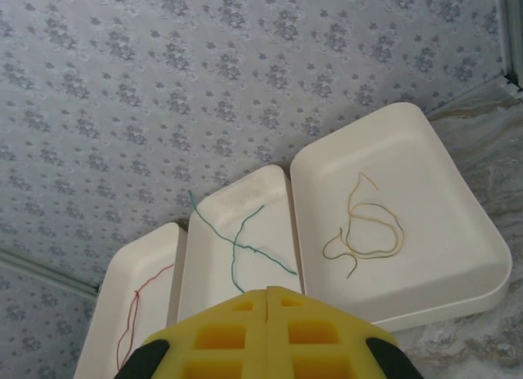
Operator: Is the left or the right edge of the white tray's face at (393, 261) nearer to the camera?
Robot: Right
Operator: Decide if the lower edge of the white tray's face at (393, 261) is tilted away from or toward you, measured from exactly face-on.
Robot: Toward
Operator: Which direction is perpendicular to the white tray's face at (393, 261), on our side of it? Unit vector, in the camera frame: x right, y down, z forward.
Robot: (-0.56, -0.54, -0.63)
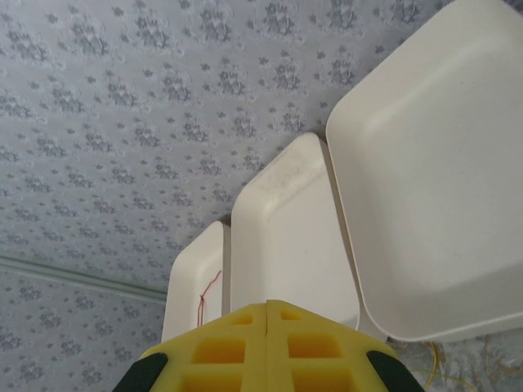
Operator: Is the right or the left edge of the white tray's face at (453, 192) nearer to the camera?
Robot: Right
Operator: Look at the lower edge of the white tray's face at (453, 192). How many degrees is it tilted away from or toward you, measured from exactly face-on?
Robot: 24° toward
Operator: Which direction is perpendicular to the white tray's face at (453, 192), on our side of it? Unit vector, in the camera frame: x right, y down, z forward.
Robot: (-0.79, -0.36, -0.50)
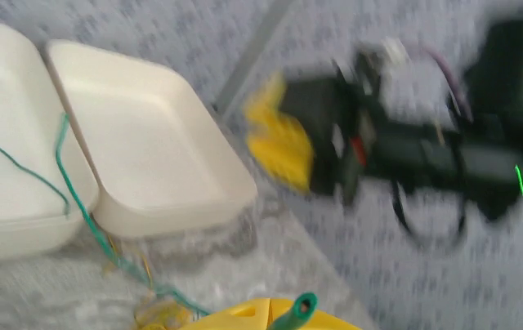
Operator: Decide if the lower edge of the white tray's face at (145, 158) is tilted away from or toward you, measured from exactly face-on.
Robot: Toward
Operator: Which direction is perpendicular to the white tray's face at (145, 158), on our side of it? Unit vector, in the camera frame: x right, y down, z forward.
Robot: (0.54, -0.69, -0.48)
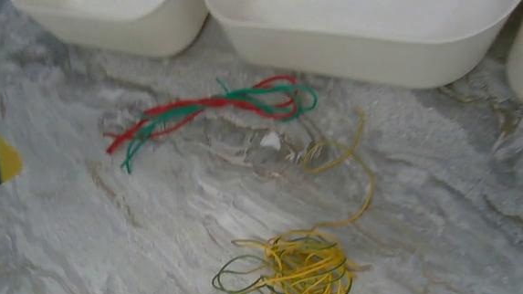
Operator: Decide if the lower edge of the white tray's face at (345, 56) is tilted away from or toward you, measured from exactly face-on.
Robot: Away
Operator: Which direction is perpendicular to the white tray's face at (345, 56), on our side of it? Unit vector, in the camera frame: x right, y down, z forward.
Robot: (-0.32, 0.92, -0.25)
